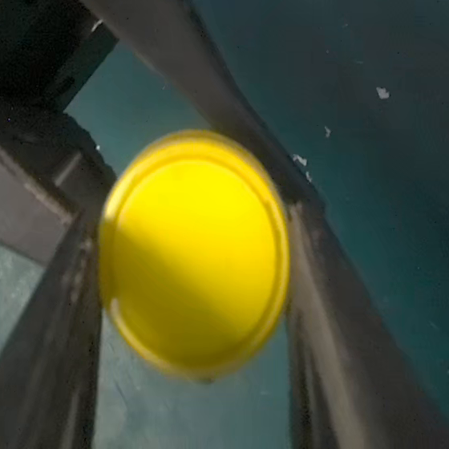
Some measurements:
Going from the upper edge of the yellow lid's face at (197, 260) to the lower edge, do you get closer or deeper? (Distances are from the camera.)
deeper
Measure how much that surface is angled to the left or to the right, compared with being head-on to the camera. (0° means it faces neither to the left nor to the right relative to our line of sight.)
0°
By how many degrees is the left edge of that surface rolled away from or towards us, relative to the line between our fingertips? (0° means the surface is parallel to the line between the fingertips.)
away by 1°
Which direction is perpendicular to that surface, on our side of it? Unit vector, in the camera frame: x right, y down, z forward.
x=0.05, y=0.23, z=-0.97
